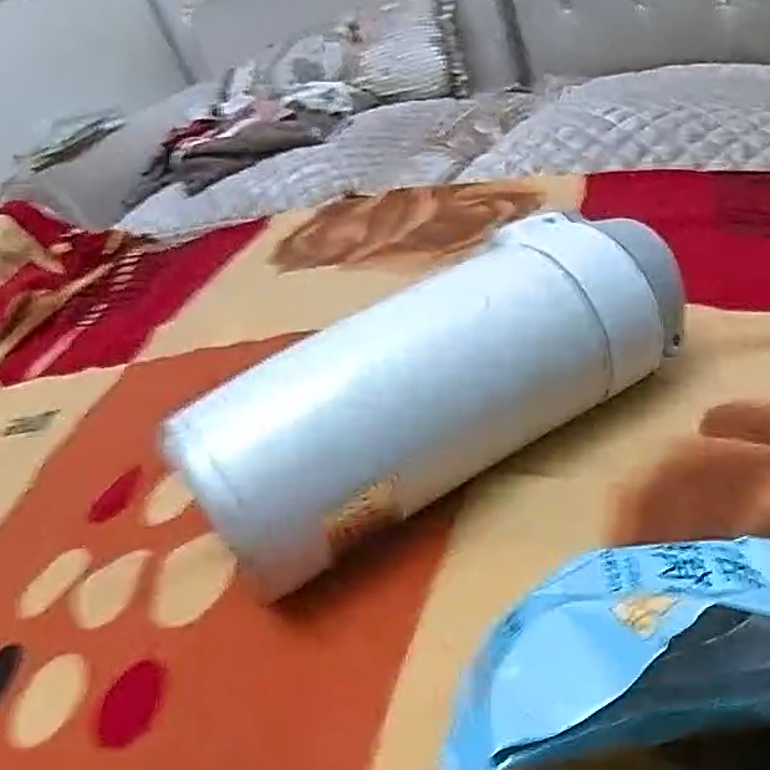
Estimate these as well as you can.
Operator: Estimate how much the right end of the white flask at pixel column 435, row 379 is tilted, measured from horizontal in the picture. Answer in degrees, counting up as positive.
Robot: 29
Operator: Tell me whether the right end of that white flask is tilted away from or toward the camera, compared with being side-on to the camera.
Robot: away from the camera
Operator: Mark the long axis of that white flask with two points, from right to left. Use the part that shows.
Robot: column 675, row 260 and column 205, row 520
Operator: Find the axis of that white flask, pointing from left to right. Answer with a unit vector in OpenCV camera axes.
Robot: (0.82, -0.48, 0.29)
